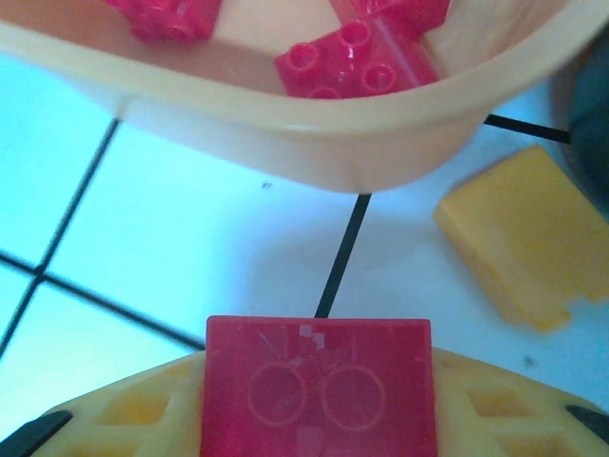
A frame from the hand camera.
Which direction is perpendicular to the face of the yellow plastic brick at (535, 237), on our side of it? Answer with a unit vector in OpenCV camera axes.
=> (-0.17, -0.23, -0.96)
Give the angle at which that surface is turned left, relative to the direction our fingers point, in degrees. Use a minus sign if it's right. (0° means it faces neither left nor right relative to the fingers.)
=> 11
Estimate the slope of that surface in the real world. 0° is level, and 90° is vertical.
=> 1 degree.
